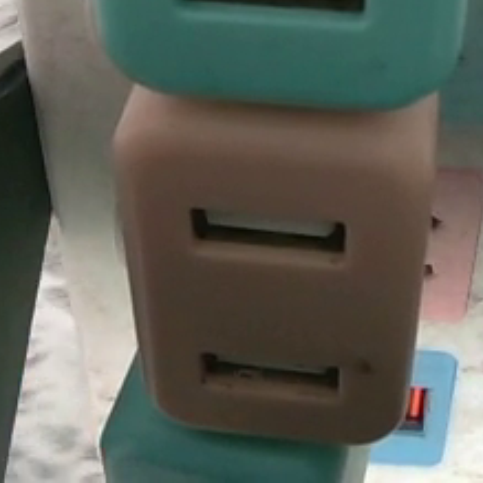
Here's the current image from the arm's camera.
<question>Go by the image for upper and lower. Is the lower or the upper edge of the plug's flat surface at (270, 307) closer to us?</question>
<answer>Upper</answer>
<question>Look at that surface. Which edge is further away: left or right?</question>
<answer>Left</answer>
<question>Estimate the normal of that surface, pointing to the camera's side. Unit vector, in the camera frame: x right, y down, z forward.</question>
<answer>x=-0.16, y=0.68, z=-0.71</answer>
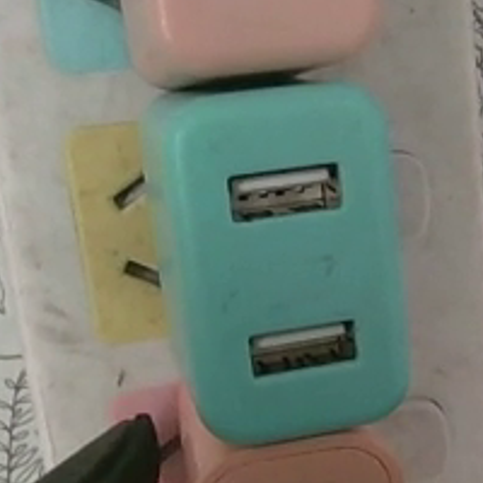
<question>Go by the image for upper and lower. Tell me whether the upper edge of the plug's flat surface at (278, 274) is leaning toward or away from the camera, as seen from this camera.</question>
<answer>Toward</answer>
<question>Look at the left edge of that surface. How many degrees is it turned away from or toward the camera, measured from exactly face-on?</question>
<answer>8° toward</answer>
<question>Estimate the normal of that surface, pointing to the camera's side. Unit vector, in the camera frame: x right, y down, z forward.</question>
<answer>x=0.10, y=0.13, z=-0.99</answer>
